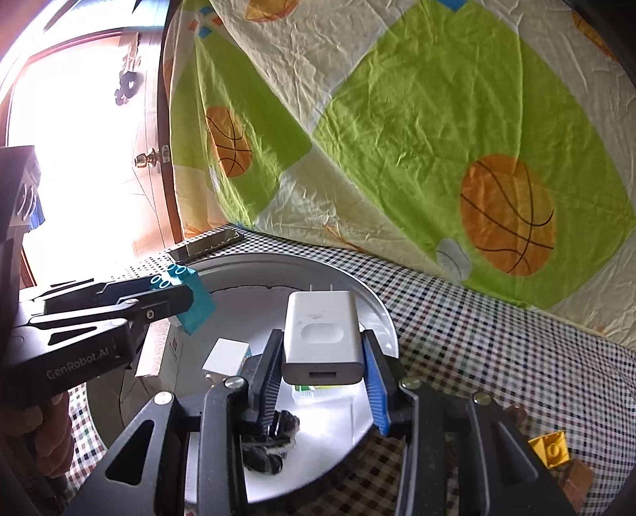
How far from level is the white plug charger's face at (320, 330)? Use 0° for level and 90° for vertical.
9°.
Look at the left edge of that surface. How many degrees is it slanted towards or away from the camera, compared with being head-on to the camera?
2° away.
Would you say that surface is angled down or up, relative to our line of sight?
Up.
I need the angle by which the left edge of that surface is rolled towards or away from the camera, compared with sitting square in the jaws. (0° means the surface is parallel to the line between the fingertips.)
1° away.
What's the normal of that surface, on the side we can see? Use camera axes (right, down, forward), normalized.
(-0.03, -0.80, -0.60)
